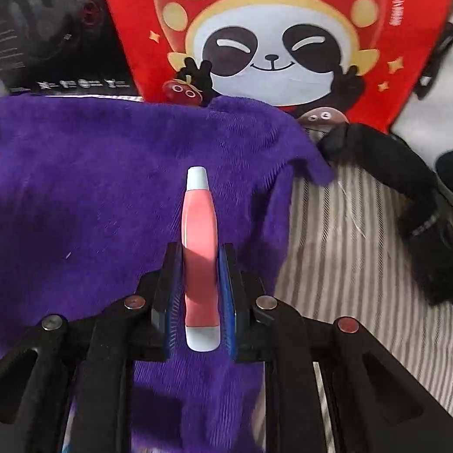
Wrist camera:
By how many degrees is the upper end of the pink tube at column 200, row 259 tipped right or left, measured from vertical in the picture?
2 deg left
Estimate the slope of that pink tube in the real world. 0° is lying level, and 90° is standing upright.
4 deg
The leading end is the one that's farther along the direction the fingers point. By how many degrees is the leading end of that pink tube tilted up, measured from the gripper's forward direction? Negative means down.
49
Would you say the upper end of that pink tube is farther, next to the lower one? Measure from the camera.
yes
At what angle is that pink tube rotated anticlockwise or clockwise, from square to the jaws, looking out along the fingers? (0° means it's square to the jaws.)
3 deg anticlockwise
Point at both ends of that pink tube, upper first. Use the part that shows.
column 197, row 166 and column 204, row 351
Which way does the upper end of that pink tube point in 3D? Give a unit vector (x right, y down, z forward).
[-0.07, -0.96, 0.29]
